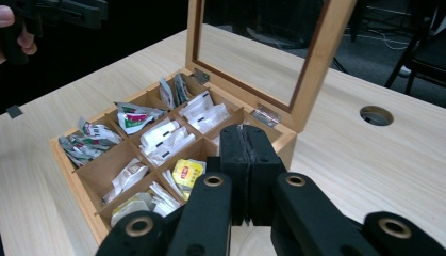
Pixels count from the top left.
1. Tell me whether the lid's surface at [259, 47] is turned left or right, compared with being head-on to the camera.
Left
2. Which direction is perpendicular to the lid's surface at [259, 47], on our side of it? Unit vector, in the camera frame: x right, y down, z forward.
x=-0.71, y=0.30, z=-0.64
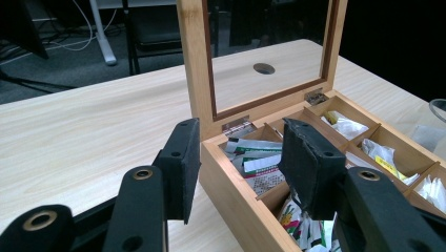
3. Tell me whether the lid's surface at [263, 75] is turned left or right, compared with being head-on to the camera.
Right
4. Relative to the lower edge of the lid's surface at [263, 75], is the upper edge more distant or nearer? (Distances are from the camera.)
Nearer
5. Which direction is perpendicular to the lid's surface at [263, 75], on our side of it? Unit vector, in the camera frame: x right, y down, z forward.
x=0.56, y=0.35, z=-0.75
